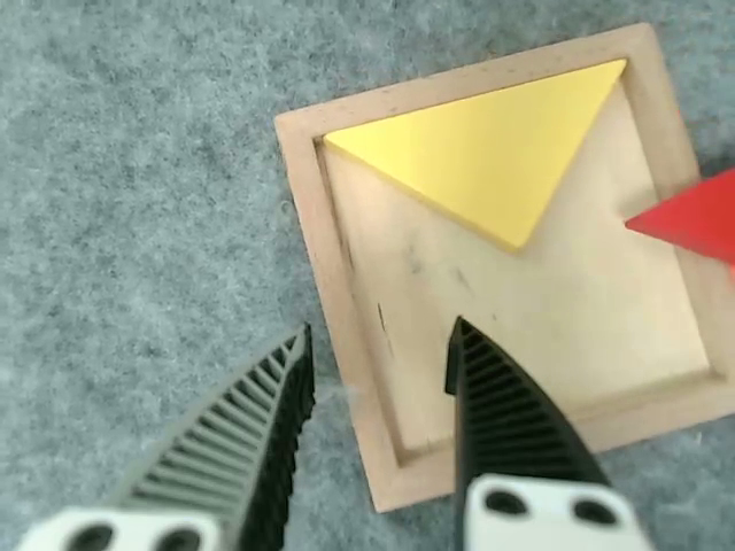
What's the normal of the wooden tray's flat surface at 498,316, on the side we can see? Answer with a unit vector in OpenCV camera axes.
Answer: (0.02, -0.09, -1.00)
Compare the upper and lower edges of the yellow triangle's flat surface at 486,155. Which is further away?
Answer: upper
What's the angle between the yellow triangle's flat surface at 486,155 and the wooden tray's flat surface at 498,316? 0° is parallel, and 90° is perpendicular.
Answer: 1°
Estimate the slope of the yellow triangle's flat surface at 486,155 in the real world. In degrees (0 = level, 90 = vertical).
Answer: 1°
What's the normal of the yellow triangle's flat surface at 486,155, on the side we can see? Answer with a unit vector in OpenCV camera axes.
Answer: (0.01, -0.09, -1.00)
